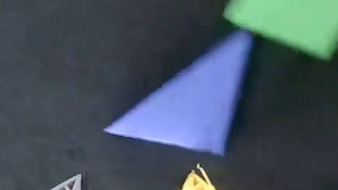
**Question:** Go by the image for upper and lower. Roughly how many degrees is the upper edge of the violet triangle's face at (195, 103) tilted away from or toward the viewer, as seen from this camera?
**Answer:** 6 degrees toward the viewer

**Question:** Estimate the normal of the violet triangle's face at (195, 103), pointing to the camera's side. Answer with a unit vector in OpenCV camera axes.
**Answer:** [-0.17, 0.09, -0.98]

